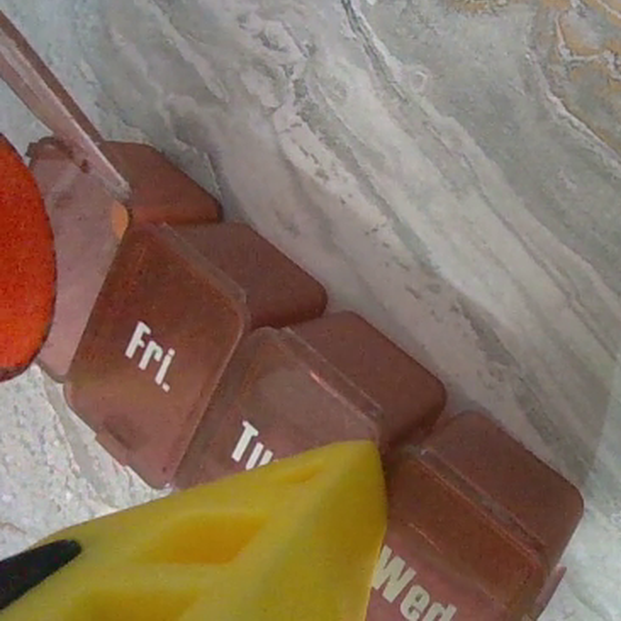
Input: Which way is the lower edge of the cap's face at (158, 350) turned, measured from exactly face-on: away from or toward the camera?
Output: Away.
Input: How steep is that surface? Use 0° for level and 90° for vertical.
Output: 2 degrees.
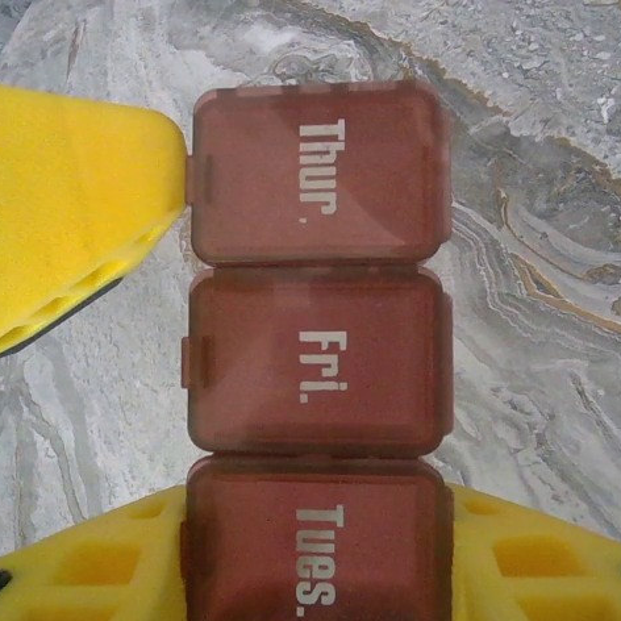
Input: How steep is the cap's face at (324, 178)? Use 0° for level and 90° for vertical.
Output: 27 degrees.
